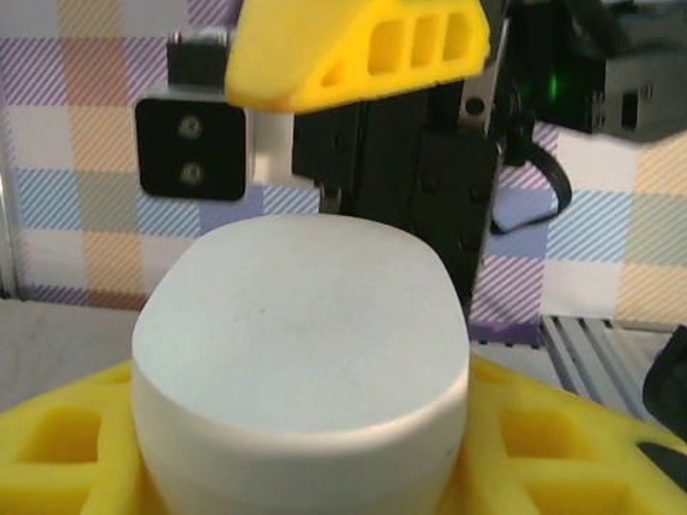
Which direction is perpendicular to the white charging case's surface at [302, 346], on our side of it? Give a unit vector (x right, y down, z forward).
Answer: x=0.06, y=-0.91, z=-0.42
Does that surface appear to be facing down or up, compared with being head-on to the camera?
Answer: up
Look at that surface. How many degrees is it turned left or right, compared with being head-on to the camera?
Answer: 3° right
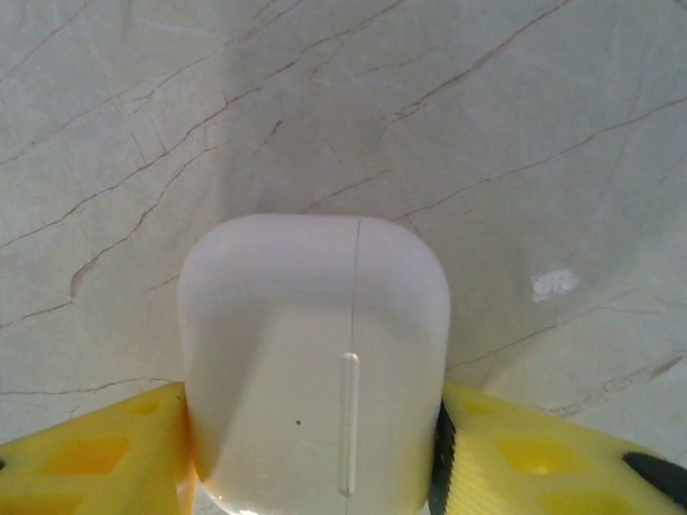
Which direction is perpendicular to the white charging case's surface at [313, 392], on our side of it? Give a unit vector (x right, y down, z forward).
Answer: x=-0.06, y=0.32, z=-0.95
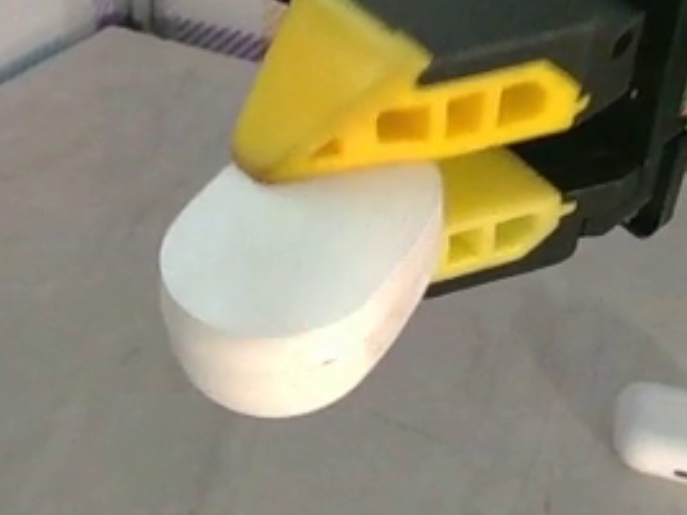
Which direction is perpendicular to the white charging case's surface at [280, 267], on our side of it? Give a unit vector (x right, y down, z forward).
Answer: x=-0.01, y=-0.66, z=-0.75
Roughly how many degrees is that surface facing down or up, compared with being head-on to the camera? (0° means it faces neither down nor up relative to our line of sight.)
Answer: 41° up
